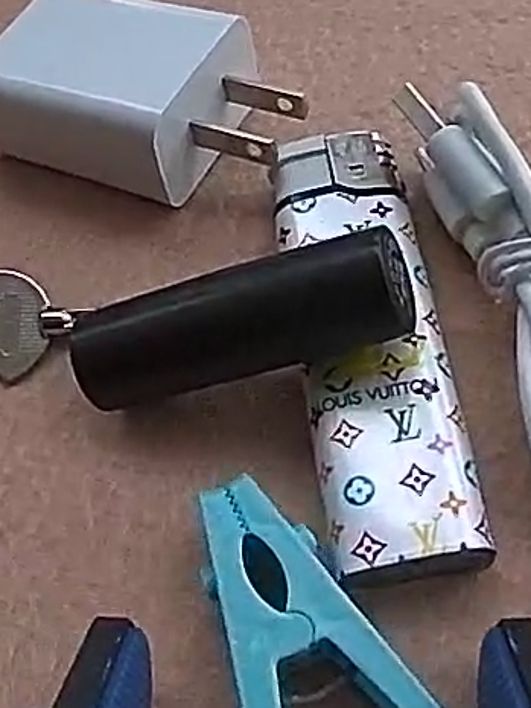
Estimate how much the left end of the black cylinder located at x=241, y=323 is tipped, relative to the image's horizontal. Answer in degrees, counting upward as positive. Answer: -17
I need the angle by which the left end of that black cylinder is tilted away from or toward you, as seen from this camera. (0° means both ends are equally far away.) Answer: 20 deg away
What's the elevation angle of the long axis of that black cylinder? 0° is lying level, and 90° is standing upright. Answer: 18 deg
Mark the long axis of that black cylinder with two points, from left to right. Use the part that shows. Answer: x=76, y=376 and x=408, y=273
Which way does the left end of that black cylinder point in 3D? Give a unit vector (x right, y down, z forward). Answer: x=-0.91, y=0.27, z=0.32
